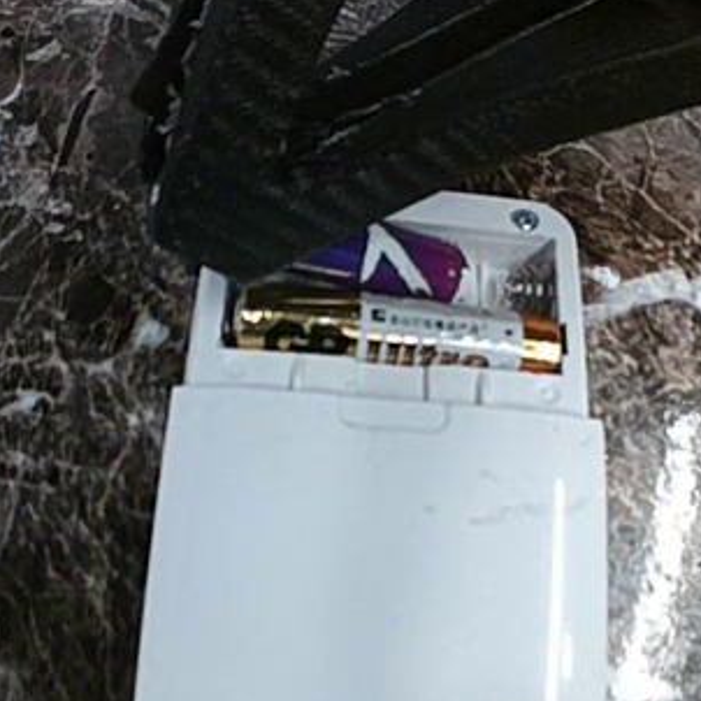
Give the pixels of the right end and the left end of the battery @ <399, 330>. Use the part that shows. <565, 351> and <232, 313>
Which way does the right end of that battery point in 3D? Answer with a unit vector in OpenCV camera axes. x=0.99, y=0.11, z=-0.02
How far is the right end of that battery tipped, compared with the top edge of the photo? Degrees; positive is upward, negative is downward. -7
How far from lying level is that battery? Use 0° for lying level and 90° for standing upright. 1°
